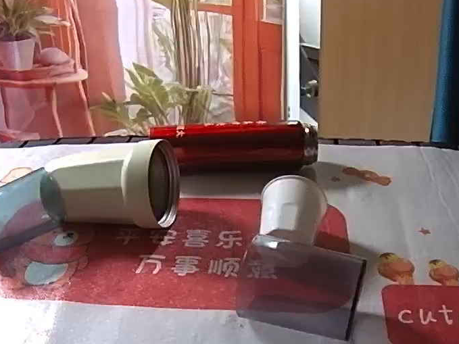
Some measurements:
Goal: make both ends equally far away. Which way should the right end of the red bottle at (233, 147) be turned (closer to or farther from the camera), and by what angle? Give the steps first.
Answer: Ends: right (318, 148); left (148, 148)
Axis, left to right (right, down, forward): [1.00, 0.00, -0.03]
Result: turn it farther from the camera by 2 deg
